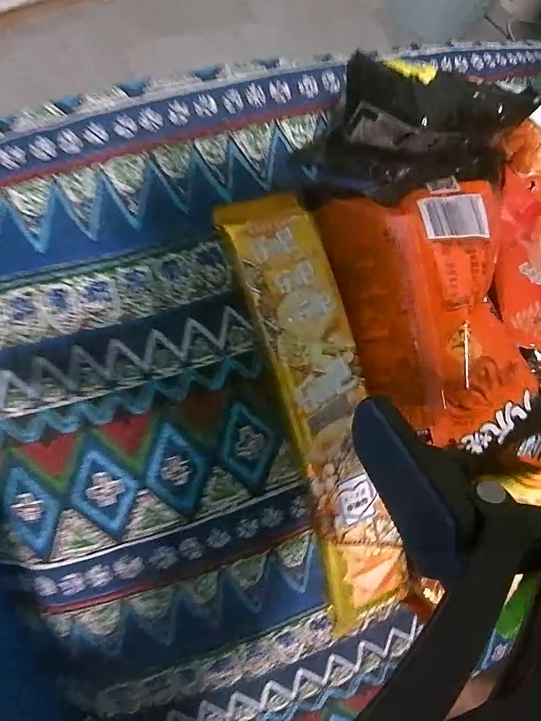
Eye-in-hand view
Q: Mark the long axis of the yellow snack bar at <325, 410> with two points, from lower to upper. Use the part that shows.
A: <369, 627> and <259, 193>
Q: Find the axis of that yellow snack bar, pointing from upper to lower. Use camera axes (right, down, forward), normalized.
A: (0.28, 0.96, 0.03)
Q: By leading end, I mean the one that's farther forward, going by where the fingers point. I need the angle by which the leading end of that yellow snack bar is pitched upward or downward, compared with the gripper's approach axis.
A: 61 degrees up
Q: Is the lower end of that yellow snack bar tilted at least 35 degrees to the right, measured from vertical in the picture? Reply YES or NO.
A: NO
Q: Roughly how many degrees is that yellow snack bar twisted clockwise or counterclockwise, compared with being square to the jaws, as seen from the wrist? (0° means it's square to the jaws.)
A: 17 degrees CCW
